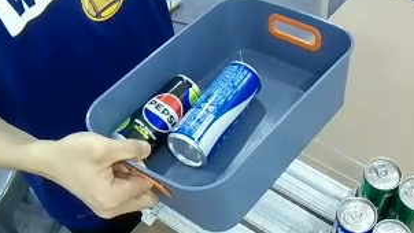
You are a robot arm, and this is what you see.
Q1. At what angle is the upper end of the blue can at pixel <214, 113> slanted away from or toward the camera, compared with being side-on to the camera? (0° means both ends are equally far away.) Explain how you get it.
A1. Ends: upper <251, 67>; lower <178, 160>
Axis, lower to upper (right, down, forward): x=0.54, y=-0.69, z=0.47
Result: away by 29°

